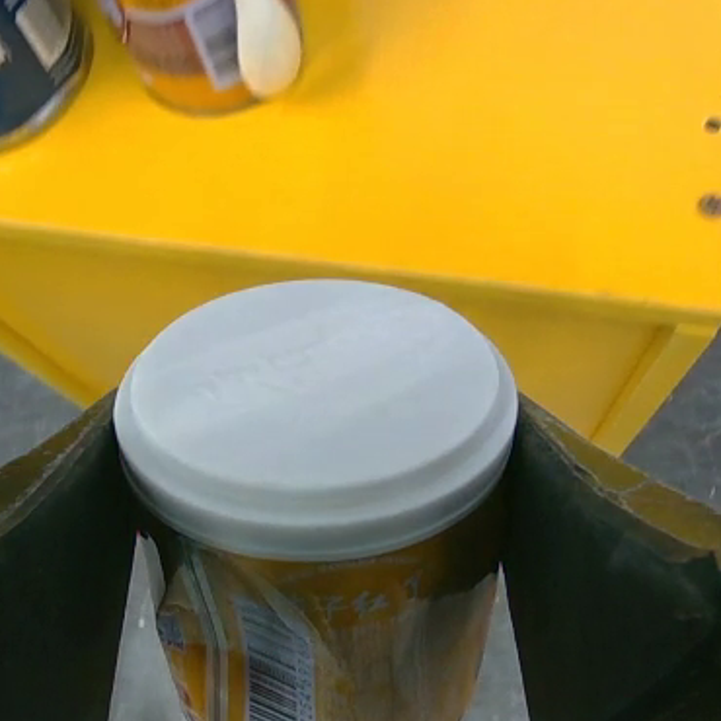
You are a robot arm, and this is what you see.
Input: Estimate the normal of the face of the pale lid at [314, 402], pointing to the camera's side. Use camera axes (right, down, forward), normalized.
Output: (0.01, -0.79, -0.61)
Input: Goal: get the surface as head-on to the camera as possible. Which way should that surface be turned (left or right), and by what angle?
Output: Turn it right by 2 degrees.
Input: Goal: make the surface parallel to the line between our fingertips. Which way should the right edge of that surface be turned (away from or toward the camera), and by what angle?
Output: Turn it away from the camera by 1 degree.
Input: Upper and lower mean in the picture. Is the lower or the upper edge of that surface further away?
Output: Upper.
